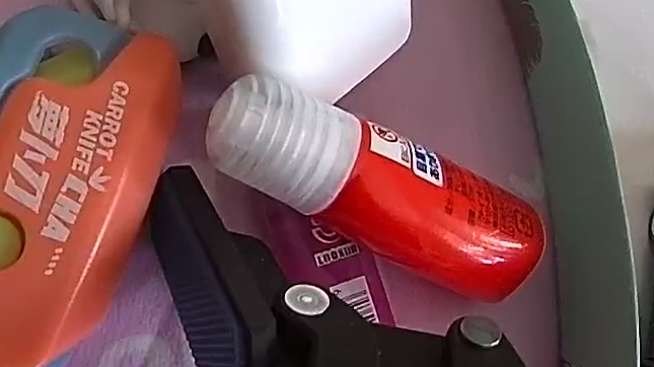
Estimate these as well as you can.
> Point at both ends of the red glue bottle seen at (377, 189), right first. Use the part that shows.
(535, 273) and (214, 104)
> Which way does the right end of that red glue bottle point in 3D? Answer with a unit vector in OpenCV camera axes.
[0.83, 0.43, 0.35]
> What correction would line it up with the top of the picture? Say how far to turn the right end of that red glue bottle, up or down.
turn it up by 28°
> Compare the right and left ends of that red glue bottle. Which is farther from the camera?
right
